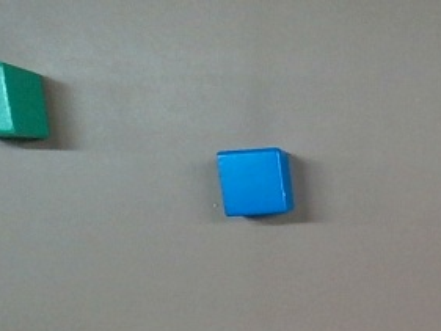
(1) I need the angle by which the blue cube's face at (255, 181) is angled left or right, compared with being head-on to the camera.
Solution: 14 degrees left
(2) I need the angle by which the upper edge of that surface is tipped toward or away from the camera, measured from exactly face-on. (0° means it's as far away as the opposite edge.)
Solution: 5 degrees toward
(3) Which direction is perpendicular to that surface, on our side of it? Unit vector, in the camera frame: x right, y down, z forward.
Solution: x=-0.29, y=0.07, z=-0.95
